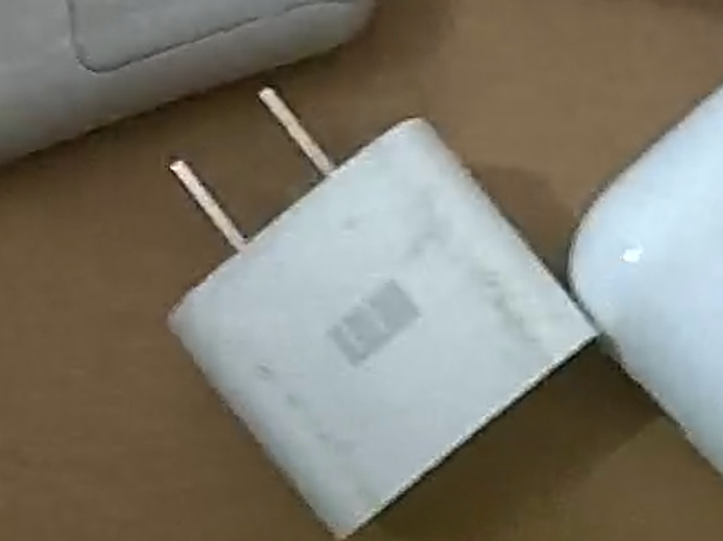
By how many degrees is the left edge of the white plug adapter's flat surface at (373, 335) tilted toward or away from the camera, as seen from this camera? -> 7 degrees away.
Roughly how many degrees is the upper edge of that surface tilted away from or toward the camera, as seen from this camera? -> 6 degrees away.
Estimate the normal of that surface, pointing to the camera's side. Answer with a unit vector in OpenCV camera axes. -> (-0.13, -0.16, -0.98)
